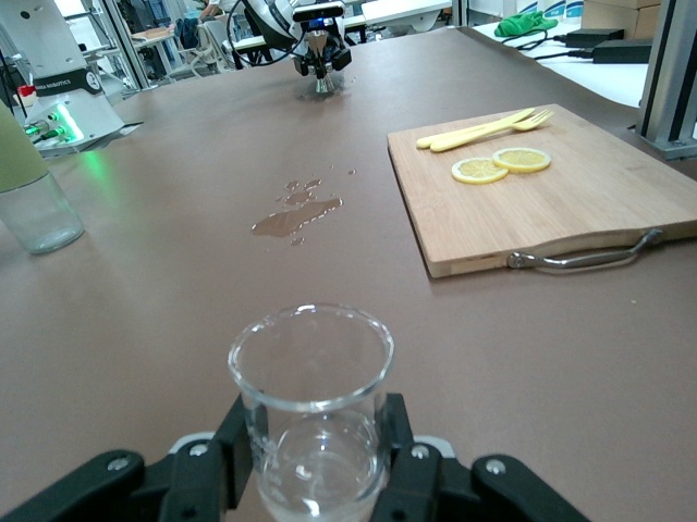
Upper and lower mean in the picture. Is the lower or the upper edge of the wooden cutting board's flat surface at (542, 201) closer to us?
Lower
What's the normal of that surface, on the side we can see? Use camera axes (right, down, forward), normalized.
[-0.18, -0.81, -0.56]
